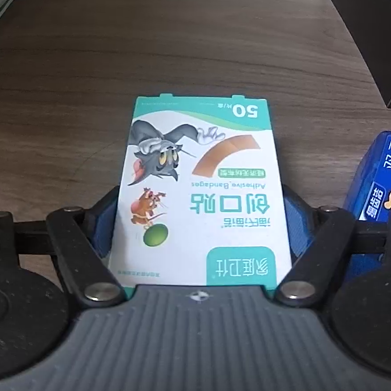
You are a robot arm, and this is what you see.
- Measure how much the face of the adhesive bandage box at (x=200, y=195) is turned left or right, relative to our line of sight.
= Right by 1°
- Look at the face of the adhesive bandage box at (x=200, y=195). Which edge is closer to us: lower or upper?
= The lower edge
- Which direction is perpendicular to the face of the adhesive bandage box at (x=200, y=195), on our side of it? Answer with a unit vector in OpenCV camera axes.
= x=0.01, y=-0.48, z=-0.88
